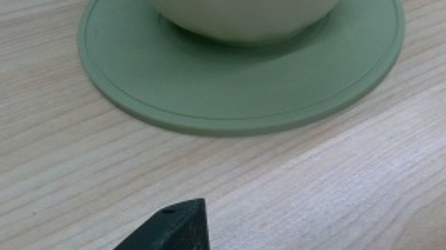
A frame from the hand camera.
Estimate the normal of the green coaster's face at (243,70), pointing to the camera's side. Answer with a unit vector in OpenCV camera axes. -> (-0.17, -0.65, -0.74)
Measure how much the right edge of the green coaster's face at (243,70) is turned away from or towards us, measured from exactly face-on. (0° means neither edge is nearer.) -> Towards us by 11°.
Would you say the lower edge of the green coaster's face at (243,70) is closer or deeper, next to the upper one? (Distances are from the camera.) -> Closer.
